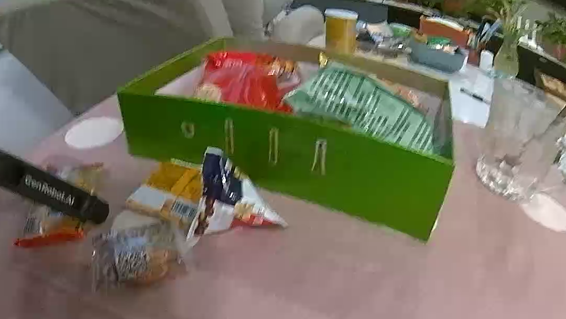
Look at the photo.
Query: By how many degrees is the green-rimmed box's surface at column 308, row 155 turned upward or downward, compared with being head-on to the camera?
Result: 26 degrees down
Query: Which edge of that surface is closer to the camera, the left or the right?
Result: right
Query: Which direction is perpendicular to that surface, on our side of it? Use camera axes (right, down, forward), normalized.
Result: x=-0.36, y=0.44, z=-0.83
